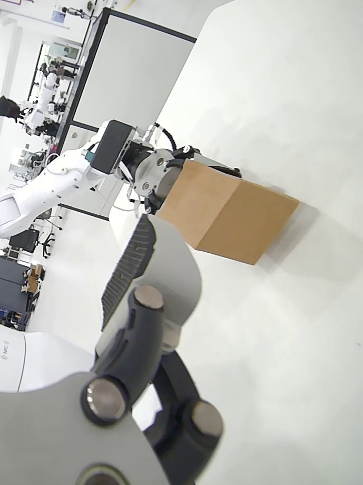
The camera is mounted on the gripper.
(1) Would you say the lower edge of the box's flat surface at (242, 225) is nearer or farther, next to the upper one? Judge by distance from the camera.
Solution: Farther
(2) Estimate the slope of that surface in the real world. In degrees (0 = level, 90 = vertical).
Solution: 87 deg
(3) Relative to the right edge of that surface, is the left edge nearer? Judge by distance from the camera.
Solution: Yes
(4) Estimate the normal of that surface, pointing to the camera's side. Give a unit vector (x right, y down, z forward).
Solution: x=0.41, y=0.53, z=-0.74
